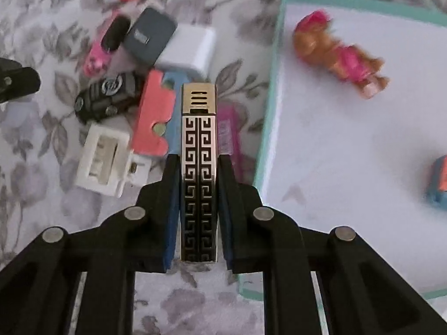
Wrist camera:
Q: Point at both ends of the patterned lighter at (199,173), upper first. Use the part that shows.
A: (200,82) and (197,262)
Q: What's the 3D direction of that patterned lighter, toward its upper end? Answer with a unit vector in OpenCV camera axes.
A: (-0.01, -1.00, 0.06)
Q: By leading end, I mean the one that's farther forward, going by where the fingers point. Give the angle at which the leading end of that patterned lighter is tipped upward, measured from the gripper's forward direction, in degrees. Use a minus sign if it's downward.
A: 55
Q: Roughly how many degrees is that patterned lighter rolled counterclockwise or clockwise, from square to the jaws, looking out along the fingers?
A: Clockwise by 1°
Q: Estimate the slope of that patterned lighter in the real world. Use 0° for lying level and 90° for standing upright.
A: 7°
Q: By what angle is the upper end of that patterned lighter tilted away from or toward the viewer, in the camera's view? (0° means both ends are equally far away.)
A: Away from the viewer by 3°
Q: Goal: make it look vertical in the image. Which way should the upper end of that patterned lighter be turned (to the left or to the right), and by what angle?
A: Turn it to the left by 1°
